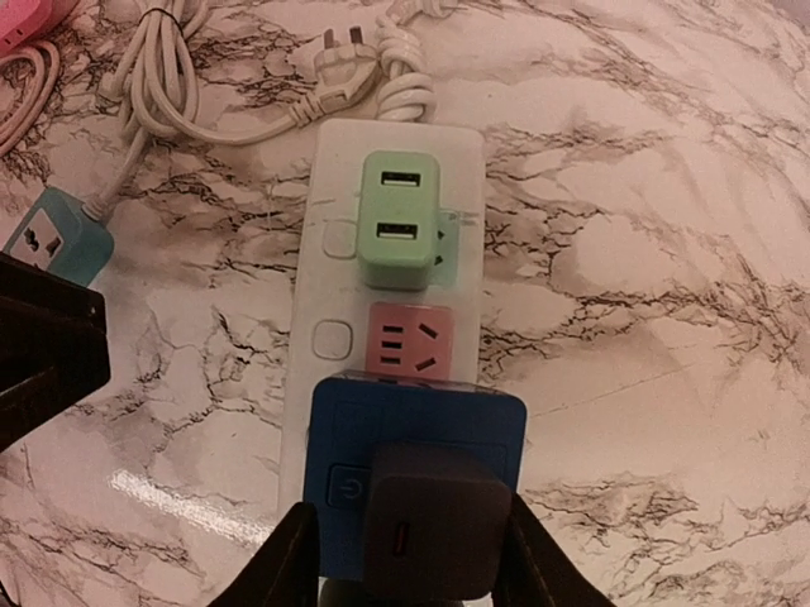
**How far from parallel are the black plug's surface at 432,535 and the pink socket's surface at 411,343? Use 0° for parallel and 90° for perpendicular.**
1 degree

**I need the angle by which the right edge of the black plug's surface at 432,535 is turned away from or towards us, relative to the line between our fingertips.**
0 degrees

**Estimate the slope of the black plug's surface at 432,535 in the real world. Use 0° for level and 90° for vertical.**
1 degree

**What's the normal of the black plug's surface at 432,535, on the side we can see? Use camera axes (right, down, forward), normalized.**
[0.03, -0.14, -0.99]

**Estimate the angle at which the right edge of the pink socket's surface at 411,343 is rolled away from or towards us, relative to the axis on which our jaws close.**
Away from us by 1 degree

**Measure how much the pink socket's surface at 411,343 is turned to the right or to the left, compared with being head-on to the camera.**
To the right by 3 degrees

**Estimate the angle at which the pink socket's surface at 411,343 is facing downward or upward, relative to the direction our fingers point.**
Upward by 34 degrees

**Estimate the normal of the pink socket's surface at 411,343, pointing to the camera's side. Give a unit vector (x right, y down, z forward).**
[0.04, -0.13, -0.99]

